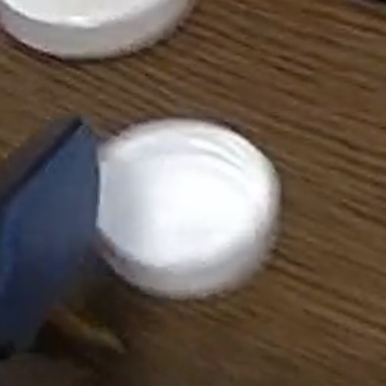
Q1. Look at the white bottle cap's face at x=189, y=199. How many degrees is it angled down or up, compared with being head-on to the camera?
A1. up by 36 degrees

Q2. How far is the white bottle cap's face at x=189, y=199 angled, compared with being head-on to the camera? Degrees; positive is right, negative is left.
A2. -6

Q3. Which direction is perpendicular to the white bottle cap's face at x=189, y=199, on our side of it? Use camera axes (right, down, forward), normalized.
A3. x=-0.08, y=-0.60, z=-0.80

